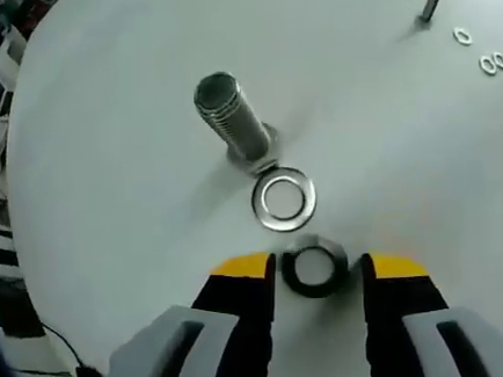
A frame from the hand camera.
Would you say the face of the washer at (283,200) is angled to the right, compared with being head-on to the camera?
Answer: no
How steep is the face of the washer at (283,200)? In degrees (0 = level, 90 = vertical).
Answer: 1 degree
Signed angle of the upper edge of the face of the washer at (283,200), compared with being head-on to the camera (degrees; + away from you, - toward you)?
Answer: 8
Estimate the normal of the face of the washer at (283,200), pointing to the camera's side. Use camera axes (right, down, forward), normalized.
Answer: x=-0.26, y=-0.18, z=-0.95
